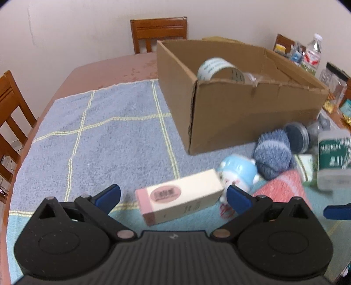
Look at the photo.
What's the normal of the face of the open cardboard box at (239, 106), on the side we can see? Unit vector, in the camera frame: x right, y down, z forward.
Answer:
(0.20, 0.73, -0.66)
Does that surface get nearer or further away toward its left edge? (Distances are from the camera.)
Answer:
nearer
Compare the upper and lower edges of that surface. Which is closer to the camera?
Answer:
upper
